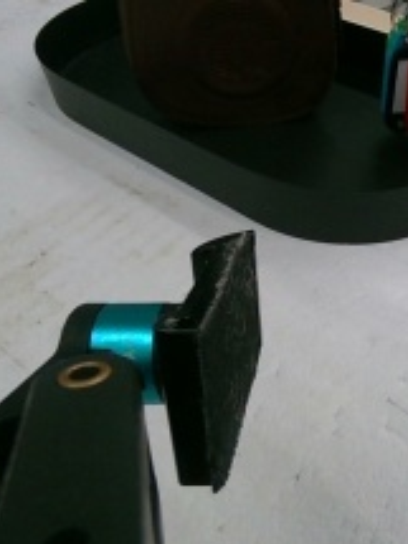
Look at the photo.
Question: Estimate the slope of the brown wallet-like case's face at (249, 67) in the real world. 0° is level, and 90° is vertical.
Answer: 89°

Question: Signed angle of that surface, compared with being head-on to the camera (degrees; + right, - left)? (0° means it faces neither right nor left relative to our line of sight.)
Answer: 7

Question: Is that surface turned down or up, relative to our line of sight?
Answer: down

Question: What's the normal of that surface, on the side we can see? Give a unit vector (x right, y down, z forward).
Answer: (0.07, 0.68, -0.73)

